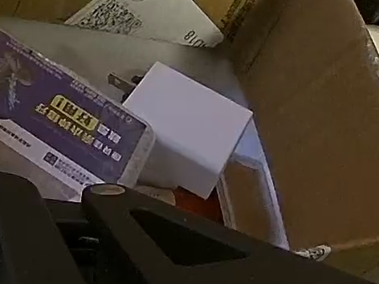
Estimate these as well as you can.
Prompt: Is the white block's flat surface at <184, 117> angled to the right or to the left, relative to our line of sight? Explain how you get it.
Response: Normal (right, down, forward): [0.38, -0.54, -0.76]
Result: To the right

